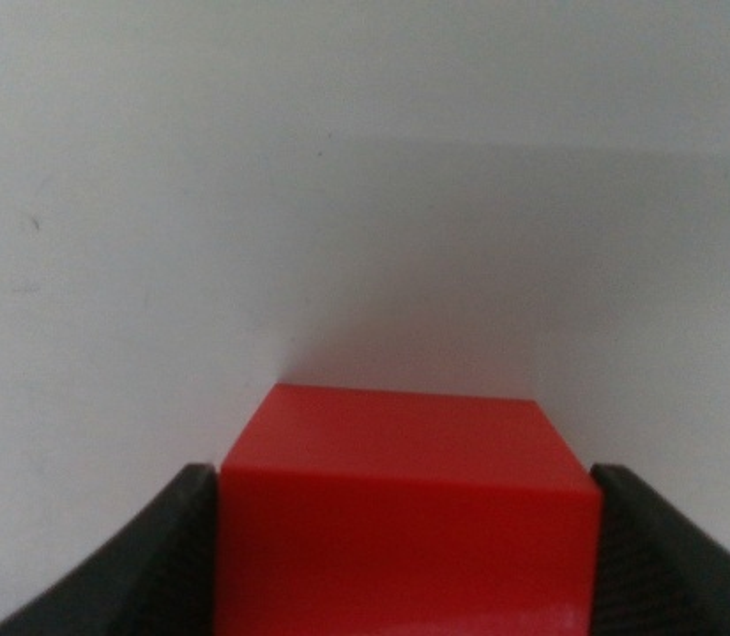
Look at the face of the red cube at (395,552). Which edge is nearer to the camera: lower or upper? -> The upper edge
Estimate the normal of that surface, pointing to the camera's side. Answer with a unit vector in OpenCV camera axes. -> (0.00, 0.10, -0.99)
